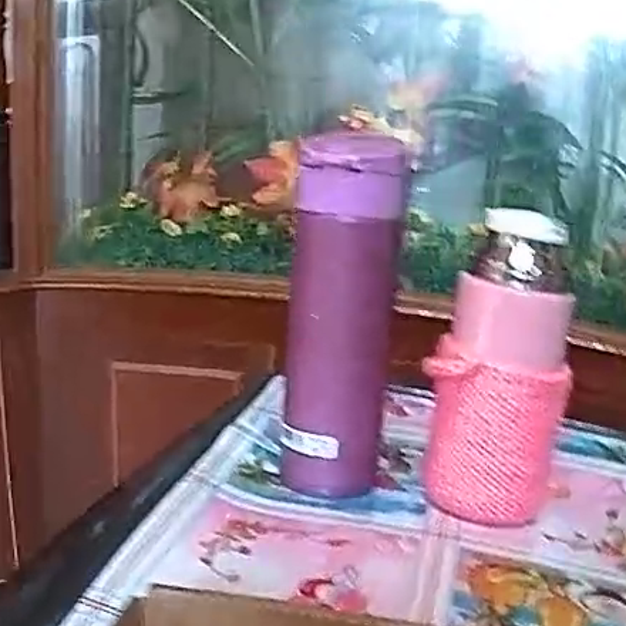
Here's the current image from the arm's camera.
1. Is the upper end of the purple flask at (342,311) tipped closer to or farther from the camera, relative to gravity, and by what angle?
0°.
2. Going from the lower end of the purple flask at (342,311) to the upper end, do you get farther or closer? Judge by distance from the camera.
Closer.
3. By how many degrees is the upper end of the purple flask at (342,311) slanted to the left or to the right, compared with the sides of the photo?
To the right by 5°.
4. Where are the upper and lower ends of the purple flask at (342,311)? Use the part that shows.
(355,126) and (325,499)
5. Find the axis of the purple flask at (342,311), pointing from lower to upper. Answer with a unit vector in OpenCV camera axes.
x=0.07, y=-0.98, z=-0.18
